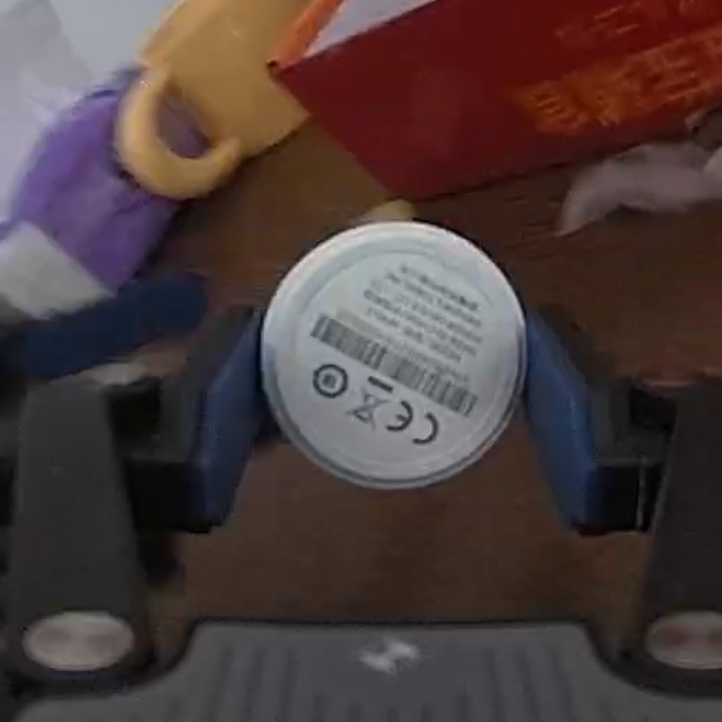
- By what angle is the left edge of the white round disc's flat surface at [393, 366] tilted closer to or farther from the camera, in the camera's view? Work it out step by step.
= Normal (right, down, forward): (-0.05, -0.04, -1.00)
Result: 1° farther.
